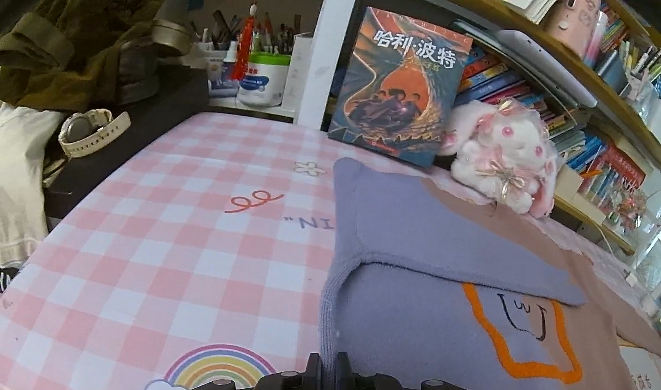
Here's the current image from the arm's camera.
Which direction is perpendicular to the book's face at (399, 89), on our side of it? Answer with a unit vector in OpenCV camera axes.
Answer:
[-0.23, 0.18, -0.96]
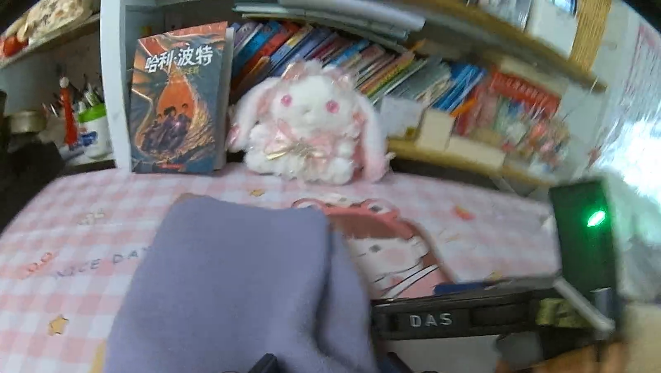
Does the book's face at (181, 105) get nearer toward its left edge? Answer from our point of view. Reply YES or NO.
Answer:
NO
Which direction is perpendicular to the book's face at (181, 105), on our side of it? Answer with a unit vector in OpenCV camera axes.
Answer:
[-0.11, 0.21, -0.97]
